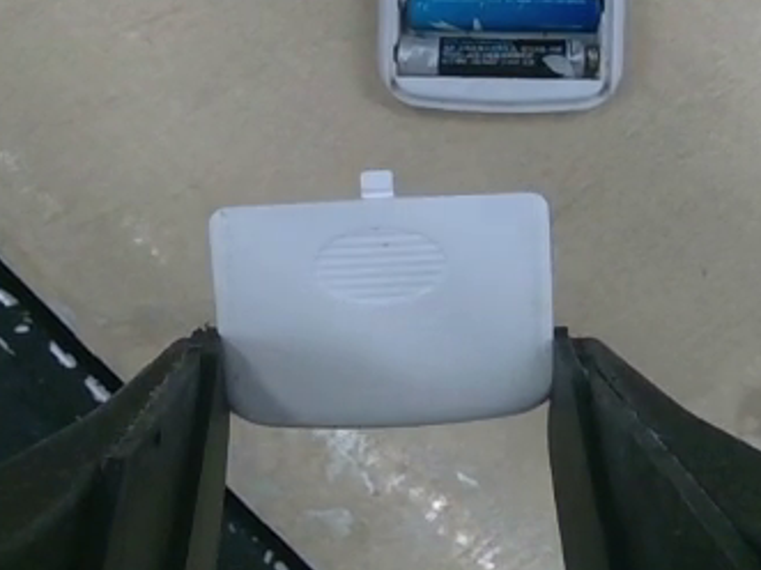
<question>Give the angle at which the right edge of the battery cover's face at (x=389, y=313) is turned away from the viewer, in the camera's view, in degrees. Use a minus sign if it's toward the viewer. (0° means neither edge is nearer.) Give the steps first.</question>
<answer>Normal (right, down, forward): x=-0.04, y=0.24, z=-0.97
Result: -2</answer>
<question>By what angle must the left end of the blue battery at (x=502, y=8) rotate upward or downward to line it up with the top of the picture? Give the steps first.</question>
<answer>Ends: left (x=402, y=5); right (x=603, y=11)
Result: Turn it 2 degrees downward.</answer>
